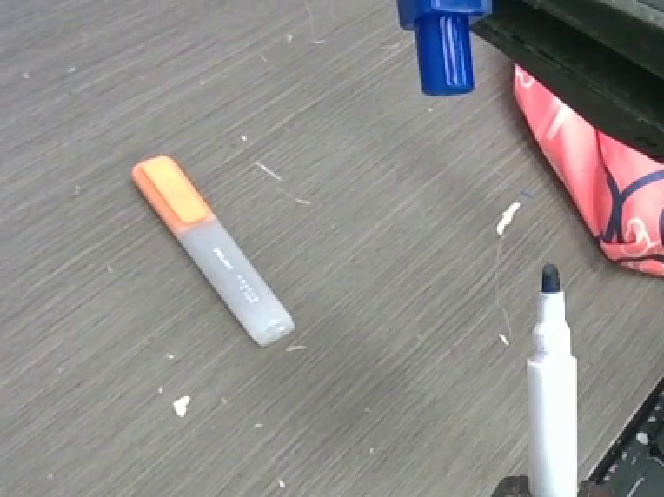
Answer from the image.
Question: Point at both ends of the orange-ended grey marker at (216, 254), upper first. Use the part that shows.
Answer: (145, 159) and (280, 339)

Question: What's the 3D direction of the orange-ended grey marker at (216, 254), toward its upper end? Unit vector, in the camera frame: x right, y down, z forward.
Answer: (-0.55, -0.77, 0.33)

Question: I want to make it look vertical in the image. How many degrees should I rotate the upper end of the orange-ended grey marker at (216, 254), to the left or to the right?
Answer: turn it 37 degrees to the right

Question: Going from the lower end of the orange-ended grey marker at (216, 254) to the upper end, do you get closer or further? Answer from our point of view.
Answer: further

